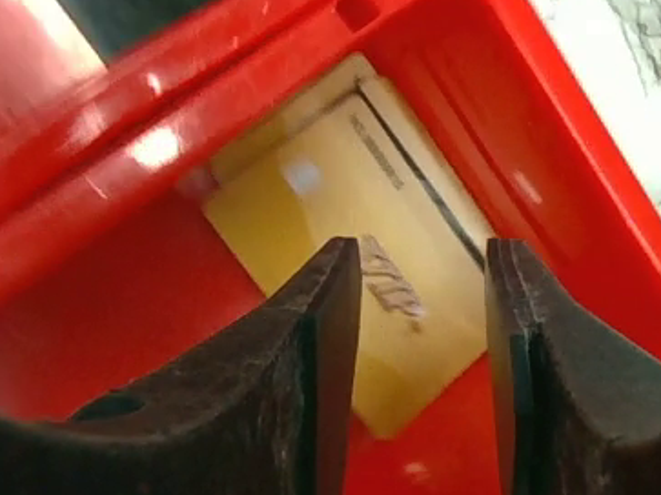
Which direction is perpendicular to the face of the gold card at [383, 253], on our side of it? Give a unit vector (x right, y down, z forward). [0.24, 0.08, -0.97]
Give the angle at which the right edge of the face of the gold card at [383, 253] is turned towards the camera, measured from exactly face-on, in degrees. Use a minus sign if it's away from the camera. -18
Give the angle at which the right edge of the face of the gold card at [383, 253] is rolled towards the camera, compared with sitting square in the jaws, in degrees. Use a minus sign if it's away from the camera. -23
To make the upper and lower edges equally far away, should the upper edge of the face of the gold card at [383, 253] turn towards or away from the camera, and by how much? turn it 5 deg away from the camera
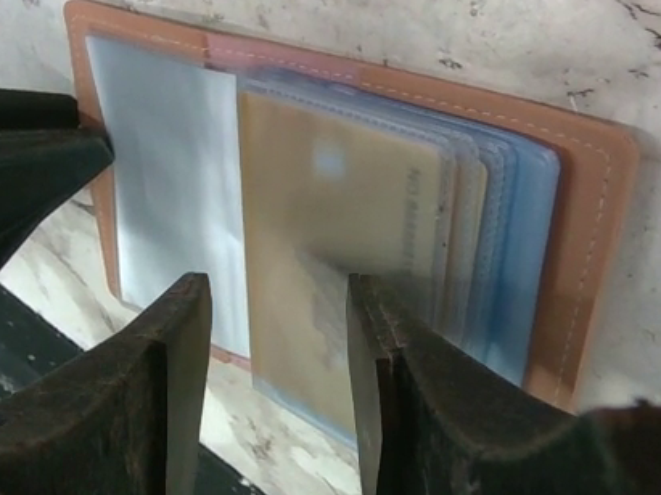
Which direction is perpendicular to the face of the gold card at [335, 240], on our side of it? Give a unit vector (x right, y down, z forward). [-0.55, 0.44, -0.71]
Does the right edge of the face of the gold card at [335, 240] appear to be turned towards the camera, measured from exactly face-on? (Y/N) Y
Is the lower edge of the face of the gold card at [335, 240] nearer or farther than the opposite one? farther
